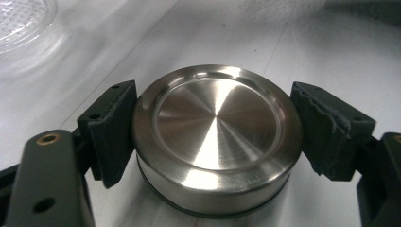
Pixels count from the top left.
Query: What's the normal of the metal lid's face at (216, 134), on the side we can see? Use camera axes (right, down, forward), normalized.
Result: x=0.03, y=-0.58, z=-0.81
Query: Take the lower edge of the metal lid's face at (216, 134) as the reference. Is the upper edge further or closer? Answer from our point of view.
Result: Further.
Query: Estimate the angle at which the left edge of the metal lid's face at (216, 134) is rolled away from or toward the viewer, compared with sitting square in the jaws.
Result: 2° toward the viewer.
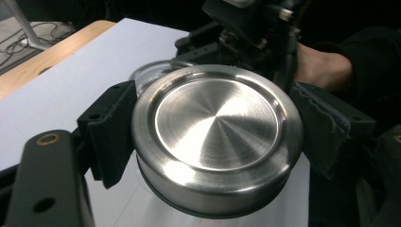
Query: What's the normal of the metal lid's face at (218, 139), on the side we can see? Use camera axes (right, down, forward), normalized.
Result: x=-0.01, y=-0.66, z=-0.75
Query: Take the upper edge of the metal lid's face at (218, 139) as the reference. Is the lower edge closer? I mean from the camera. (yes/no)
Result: Yes.
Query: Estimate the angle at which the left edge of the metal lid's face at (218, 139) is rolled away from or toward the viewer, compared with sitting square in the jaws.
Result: 1° away from the viewer.
